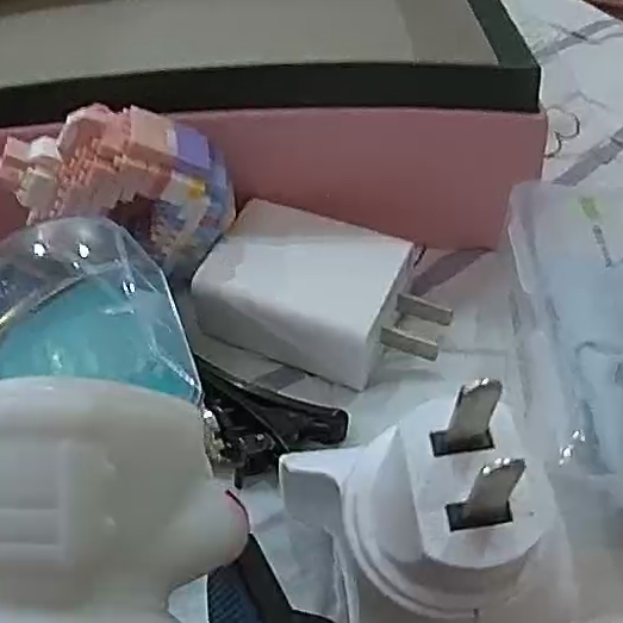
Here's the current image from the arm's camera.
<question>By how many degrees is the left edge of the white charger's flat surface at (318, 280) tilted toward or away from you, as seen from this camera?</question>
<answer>0 degrees.</answer>
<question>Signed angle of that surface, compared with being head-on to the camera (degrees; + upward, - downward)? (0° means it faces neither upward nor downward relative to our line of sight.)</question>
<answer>44</answer>
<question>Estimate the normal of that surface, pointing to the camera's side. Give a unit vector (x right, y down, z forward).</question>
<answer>x=0.00, y=-0.66, z=-0.75</answer>
